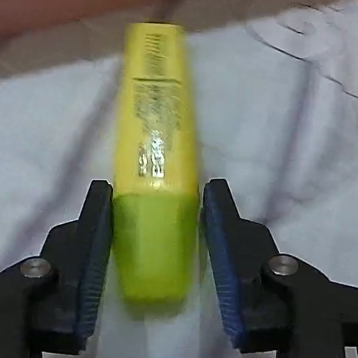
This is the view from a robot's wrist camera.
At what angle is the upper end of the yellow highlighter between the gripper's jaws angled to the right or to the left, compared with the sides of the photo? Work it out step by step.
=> Ends: upper <154, 22>; lower <158, 309>
Result: 1 degree to the left.
